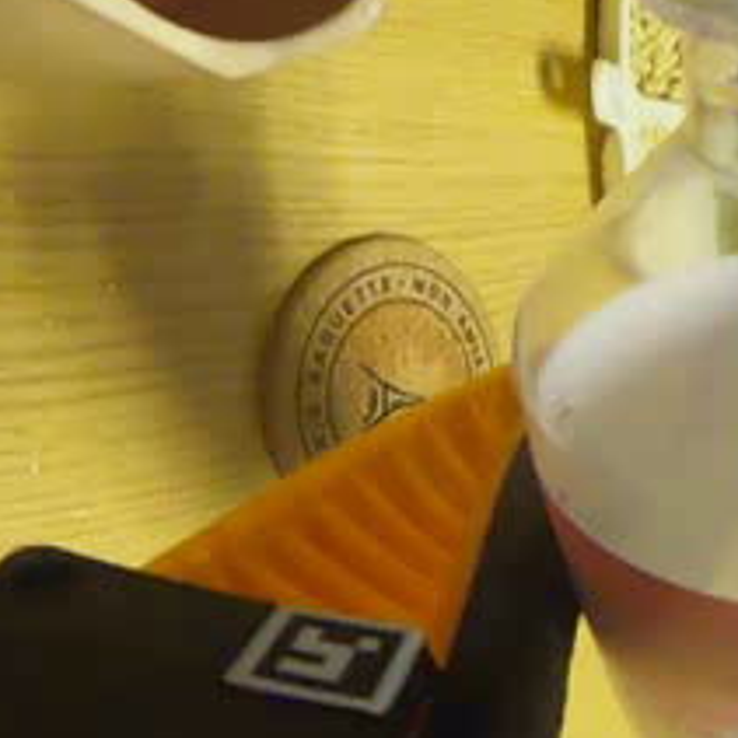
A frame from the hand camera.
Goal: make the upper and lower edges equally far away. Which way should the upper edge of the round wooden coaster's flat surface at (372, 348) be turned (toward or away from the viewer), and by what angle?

Turn it 1 degree away from the viewer

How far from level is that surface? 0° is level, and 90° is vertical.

0 degrees

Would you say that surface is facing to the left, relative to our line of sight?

No

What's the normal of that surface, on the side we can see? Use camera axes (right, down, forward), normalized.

(0.74, 0.02, -0.67)

